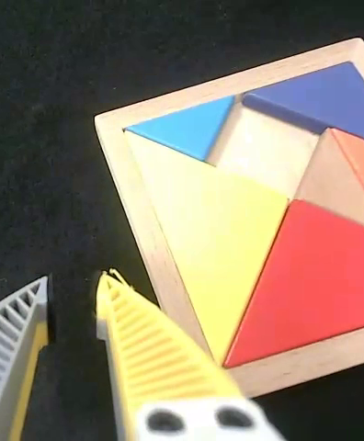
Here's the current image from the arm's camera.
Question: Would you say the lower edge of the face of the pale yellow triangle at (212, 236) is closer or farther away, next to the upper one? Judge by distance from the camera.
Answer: Closer

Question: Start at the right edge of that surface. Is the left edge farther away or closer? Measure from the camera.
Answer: Closer

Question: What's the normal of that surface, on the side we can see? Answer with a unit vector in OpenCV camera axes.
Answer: [0.14, -0.34, -0.93]

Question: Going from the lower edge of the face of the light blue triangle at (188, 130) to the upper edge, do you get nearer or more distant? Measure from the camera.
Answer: More distant

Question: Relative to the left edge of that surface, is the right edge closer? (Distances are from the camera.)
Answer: No

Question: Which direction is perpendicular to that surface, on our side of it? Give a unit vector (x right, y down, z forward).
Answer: [0.17, -0.34, -0.92]

